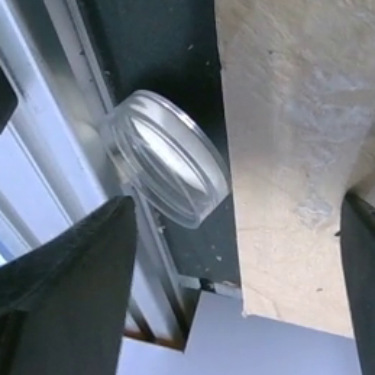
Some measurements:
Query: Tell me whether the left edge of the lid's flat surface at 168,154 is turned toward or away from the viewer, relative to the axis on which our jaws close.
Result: away
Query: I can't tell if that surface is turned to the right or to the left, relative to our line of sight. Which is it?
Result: left
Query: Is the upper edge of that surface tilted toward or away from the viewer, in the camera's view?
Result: toward
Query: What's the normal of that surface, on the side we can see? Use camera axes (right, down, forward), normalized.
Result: (-0.55, 0.68, -0.49)
